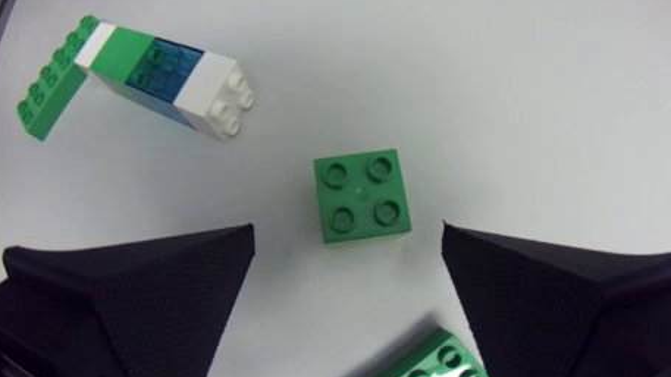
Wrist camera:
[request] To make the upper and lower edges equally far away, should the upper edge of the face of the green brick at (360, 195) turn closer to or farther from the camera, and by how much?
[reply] Turn it closer to the camera by 14°
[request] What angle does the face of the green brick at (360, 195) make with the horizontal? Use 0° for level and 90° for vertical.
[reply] 2°
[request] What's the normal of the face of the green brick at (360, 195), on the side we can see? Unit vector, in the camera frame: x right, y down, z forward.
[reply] (-0.04, -0.26, -0.96)
